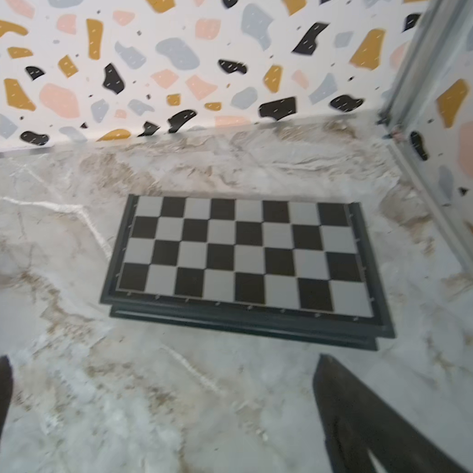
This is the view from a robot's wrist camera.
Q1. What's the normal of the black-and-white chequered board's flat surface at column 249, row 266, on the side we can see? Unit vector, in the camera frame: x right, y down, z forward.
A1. [0.04, -0.53, -0.85]

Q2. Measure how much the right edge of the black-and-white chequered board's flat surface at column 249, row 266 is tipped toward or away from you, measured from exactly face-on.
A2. 5° away from me

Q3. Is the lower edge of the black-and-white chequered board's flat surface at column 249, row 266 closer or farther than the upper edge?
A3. Closer

